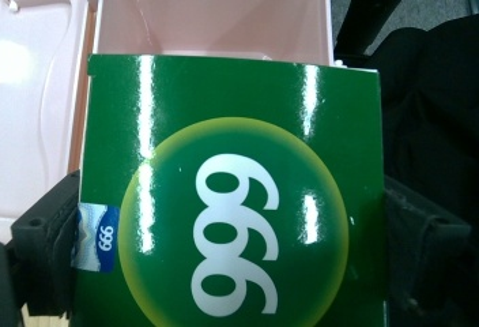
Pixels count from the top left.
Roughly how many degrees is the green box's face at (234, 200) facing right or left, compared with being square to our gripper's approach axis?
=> 0°
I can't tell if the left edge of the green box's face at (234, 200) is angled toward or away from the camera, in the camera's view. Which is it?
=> Toward the camera
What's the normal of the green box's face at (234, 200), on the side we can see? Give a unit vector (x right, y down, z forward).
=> [0.17, -0.09, -0.98]
